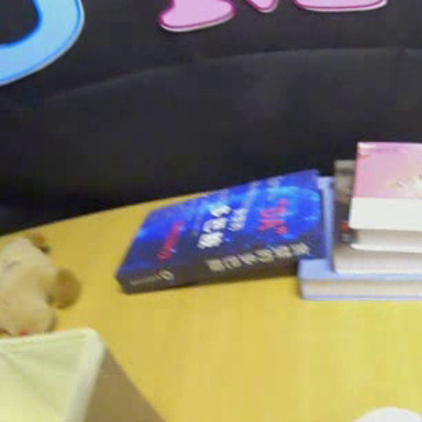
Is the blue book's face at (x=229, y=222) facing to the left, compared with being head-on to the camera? yes
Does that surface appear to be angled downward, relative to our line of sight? no
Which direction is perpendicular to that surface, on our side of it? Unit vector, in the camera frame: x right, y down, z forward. [-0.38, -0.83, -0.41]
